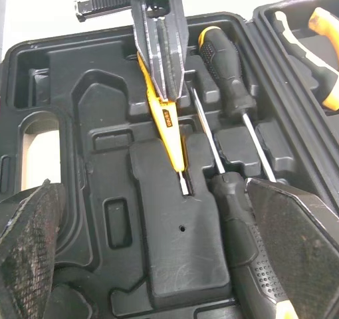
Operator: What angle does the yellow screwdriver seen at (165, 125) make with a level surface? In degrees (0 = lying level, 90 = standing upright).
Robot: 4 deg
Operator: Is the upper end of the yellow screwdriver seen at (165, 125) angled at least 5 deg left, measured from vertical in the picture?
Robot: Yes
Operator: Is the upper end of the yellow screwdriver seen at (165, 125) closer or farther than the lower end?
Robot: Farther
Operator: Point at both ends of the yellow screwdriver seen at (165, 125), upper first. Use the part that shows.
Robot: (138, 53) and (191, 193)
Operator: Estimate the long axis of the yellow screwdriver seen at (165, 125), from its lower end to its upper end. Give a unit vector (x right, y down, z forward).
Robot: (-0.31, -0.88, 0.36)
